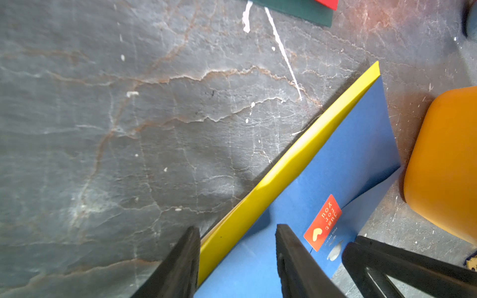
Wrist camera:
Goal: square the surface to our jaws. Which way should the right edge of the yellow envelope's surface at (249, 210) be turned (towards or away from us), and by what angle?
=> turn it towards us by 25 degrees
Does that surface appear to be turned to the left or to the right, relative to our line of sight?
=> right
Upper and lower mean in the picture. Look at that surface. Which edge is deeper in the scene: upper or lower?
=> lower
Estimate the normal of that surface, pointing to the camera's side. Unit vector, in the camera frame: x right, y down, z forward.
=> x=0.42, y=0.14, z=-0.90
